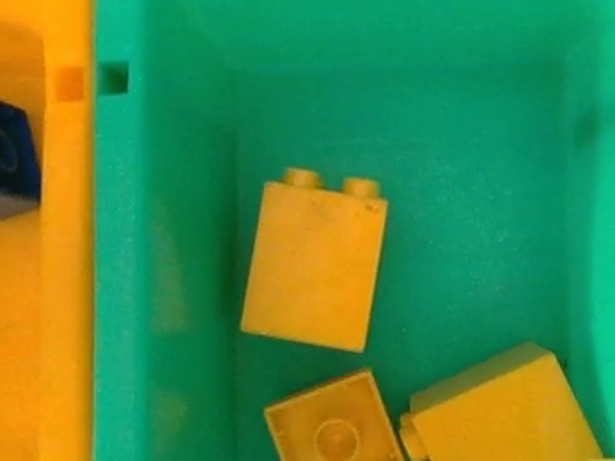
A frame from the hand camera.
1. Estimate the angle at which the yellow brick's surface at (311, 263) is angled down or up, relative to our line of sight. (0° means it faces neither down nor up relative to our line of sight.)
1 deg up
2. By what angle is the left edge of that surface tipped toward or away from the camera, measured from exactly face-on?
3 deg away
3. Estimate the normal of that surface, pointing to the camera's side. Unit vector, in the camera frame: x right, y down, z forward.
(-0.06, -0.07, -1.00)
